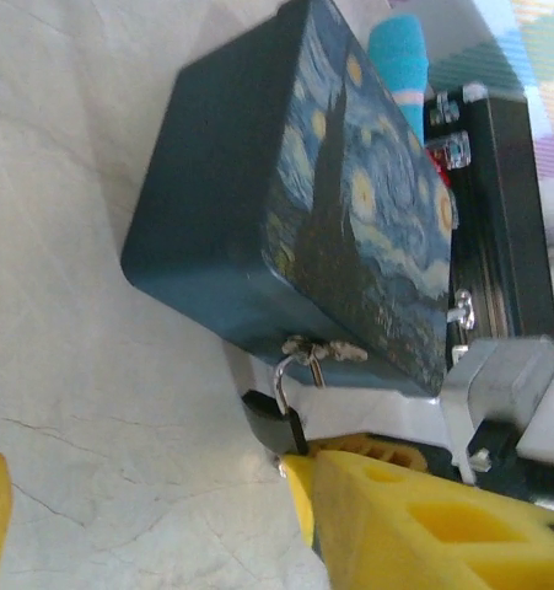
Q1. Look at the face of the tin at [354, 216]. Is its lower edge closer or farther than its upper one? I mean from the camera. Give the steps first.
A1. Normal (right, down, forward): x=0.82, y=-0.08, z=-0.56
Result: closer

